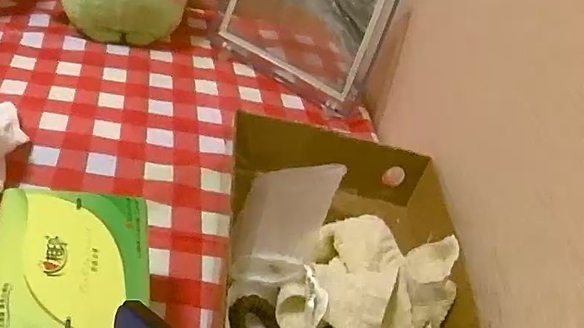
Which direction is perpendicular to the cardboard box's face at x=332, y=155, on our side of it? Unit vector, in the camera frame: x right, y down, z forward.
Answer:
(0.10, 0.55, -0.83)
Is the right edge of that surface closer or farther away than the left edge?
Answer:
Farther away.
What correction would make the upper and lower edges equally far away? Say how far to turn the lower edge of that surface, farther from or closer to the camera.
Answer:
Turn it closer to the camera by 33 degrees.
